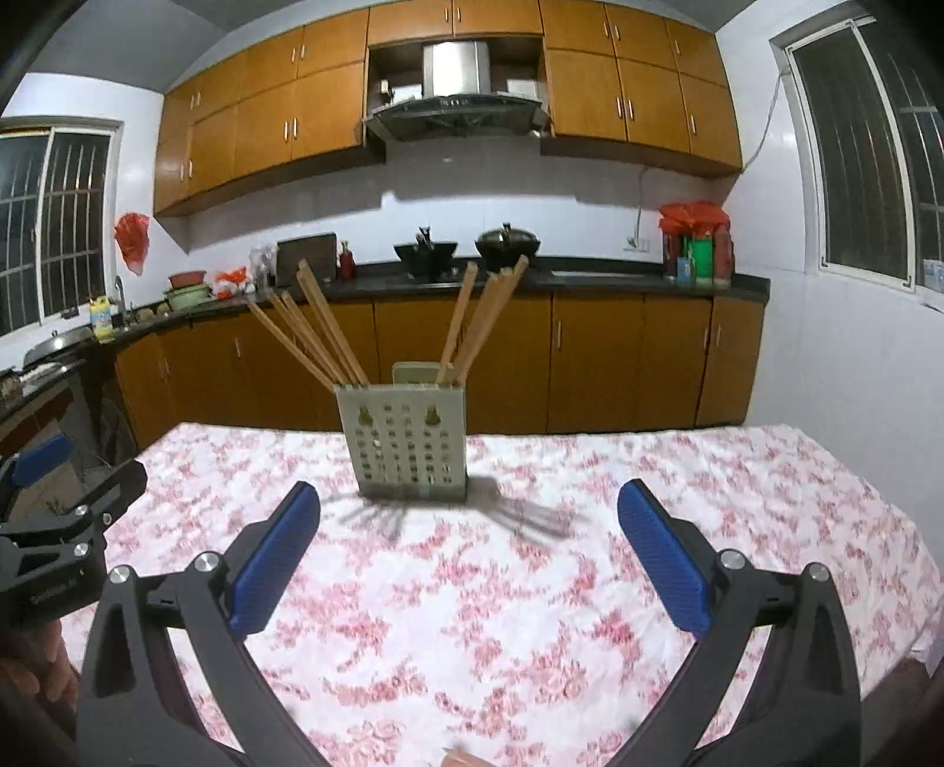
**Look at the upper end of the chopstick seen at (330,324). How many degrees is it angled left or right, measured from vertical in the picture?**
27 deg left

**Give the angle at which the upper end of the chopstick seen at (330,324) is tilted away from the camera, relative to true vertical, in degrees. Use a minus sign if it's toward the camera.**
-16

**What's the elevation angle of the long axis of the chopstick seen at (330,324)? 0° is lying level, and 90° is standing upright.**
65 deg

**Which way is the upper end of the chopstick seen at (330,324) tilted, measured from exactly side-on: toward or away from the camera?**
toward

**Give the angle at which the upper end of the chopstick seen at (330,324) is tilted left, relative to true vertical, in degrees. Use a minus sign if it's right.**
20

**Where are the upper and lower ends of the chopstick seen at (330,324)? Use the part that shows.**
(299,261) and (364,387)

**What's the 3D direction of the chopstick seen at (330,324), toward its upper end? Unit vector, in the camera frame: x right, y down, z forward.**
x=-0.22, y=-0.72, z=-0.66

